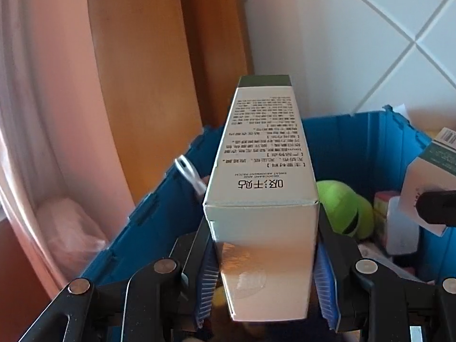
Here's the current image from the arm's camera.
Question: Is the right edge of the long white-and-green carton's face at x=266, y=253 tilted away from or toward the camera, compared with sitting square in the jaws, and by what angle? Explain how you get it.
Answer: Normal (right, down, forward): (-0.12, 0.54, -0.83)
Line between the fingertips: (0.99, 0.01, -0.12)
Result: 1° toward

